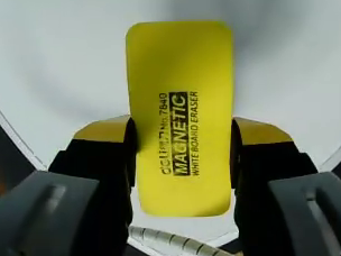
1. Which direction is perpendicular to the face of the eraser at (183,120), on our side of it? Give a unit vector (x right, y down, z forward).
[-0.12, 0.35, -0.93]
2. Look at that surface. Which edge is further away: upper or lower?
lower
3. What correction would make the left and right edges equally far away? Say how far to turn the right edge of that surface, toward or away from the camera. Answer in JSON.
{"turn": "away", "degrees": 4}
